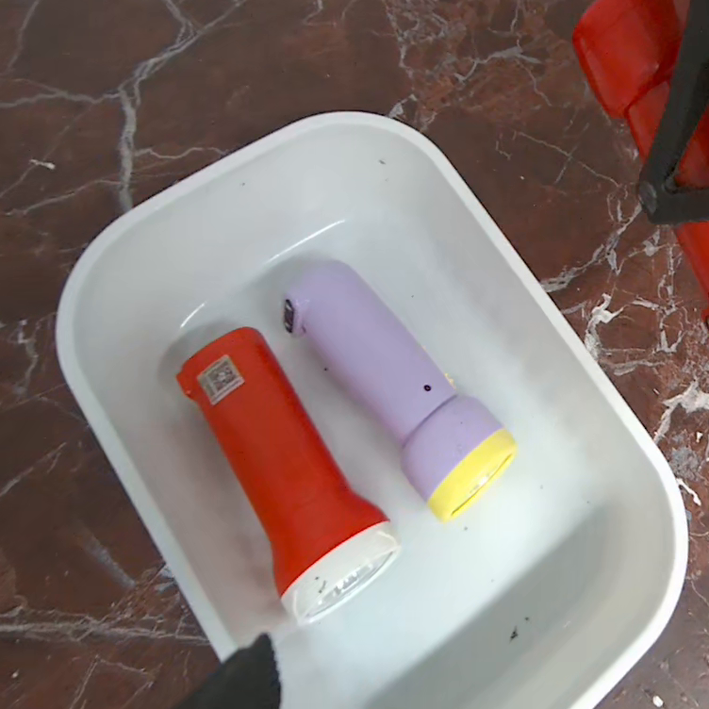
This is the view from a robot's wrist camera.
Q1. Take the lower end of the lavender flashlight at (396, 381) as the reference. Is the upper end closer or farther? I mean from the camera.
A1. farther

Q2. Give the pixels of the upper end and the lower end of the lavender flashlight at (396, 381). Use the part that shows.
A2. (303, 272) and (486, 487)

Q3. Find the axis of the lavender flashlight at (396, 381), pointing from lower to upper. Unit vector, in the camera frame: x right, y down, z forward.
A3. x=-0.59, y=-0.68, z=0.43

